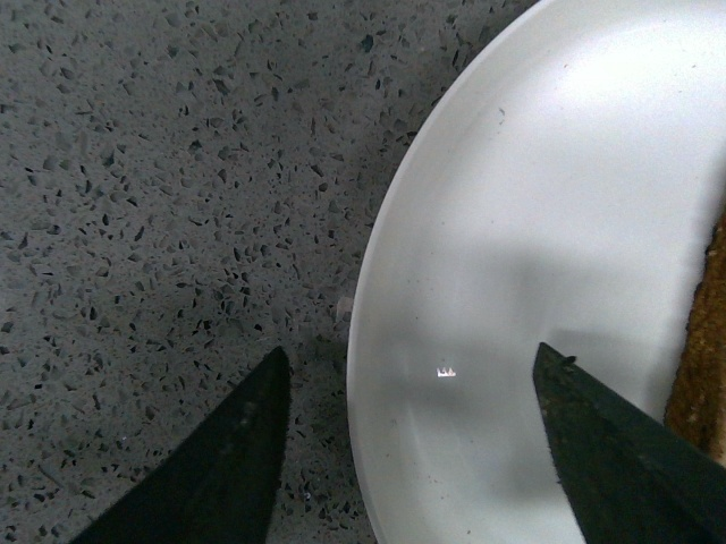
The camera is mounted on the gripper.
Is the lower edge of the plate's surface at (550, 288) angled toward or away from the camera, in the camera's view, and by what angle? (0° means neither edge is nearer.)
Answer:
Away by 4°
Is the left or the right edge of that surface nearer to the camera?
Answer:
Left
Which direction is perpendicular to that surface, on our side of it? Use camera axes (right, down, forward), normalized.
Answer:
x=0.11, y=0.03, z=-0.99
